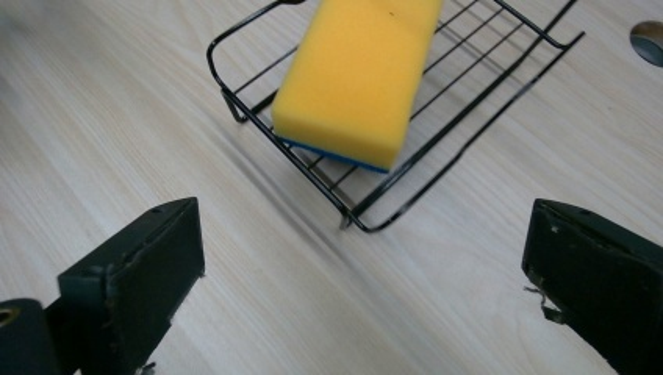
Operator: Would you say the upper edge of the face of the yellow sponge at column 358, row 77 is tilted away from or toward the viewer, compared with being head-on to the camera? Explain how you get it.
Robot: Normal (right, down, forward): (0.02, -0.34, -0.94)
Result: Away.
